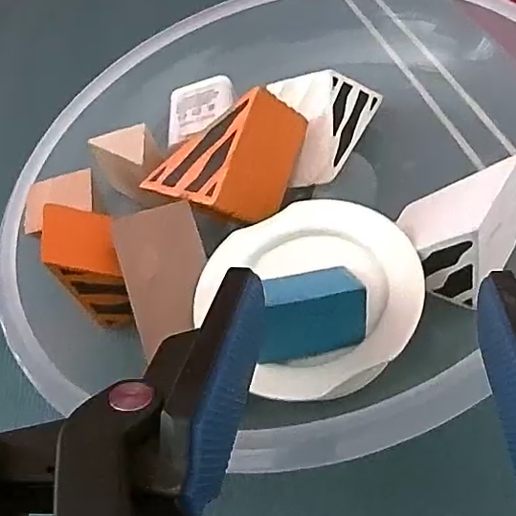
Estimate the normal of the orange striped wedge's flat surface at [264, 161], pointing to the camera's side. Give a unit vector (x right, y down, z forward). (0.58, 0.19, -0.79)
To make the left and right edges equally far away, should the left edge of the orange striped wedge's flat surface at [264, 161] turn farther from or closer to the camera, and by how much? Turn it 36° farther from the camera
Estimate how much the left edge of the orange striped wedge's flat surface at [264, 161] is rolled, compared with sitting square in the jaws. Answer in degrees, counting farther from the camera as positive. -46
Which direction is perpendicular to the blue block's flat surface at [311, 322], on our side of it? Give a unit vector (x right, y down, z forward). (0.01, 0.63, -0.78)
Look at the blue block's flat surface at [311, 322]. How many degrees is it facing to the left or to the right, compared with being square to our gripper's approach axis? 9° to the right
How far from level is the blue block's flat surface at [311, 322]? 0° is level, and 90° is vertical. 78°
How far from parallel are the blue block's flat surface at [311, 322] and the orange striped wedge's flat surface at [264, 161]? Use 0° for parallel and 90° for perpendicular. 42°
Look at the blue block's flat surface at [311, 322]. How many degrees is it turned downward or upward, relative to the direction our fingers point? 12° downward
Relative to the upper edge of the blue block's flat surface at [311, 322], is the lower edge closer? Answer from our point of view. No
